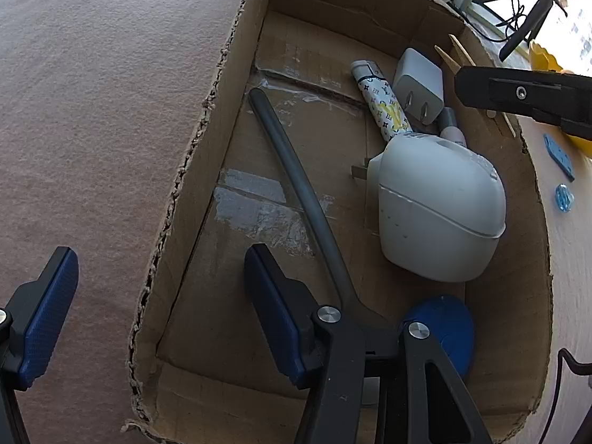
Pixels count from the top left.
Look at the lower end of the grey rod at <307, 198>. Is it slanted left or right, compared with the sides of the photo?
Right.

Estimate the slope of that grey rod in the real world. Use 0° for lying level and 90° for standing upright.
0 degrees.

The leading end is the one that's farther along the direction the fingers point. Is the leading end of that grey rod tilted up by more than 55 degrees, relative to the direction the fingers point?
Nope.

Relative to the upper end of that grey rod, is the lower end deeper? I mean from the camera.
Nope.

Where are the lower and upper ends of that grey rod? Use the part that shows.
<351, 310> and <252, 89>

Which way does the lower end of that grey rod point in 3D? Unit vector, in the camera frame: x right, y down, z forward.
[0.39, 0.89, -0.22]

